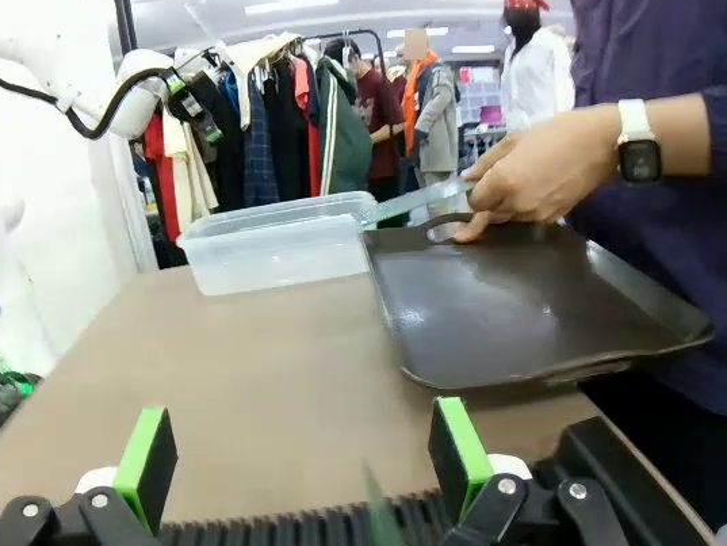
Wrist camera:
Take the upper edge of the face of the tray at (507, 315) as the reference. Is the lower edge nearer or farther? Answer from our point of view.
nearer
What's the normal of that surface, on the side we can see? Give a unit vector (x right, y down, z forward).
x=-0.13, y=-0.92, z=-0.37
